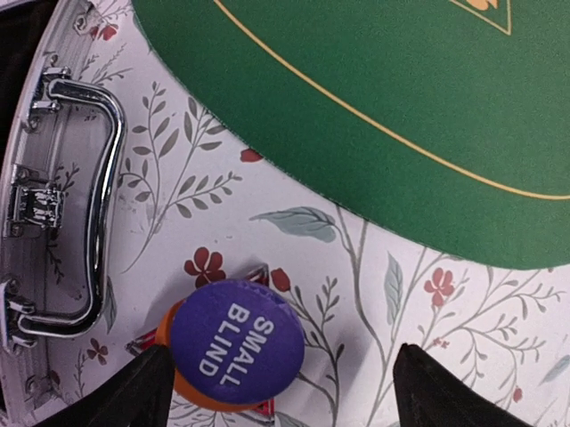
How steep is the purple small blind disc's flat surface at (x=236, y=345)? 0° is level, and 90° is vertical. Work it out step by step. Normal (right, down, forward): x=0.02, y=-0.08, z=-1.00
Up: x=0.00, y=-0.04, z=-1.00
Result: 3 deg.
